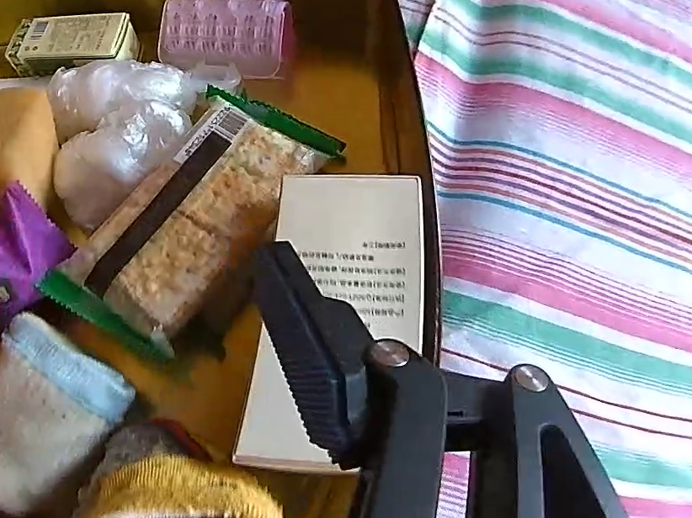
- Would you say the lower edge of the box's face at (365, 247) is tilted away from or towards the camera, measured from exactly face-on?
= Towards
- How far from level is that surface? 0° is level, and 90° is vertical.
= 4 degrees
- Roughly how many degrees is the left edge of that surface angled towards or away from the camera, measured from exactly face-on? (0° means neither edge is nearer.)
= 6 degrees towards
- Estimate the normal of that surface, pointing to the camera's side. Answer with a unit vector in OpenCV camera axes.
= x=0.06, y=-0.40, z=-0.92
